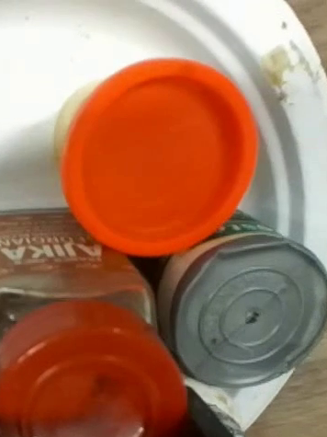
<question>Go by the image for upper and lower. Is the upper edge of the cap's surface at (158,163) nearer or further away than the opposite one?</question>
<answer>Nearer</answer>
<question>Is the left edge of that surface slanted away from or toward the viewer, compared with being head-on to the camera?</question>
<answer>Toward the viewer</answer>
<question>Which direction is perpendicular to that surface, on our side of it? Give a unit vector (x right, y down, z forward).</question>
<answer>[0.34, 0.22, -0.92]</answer>
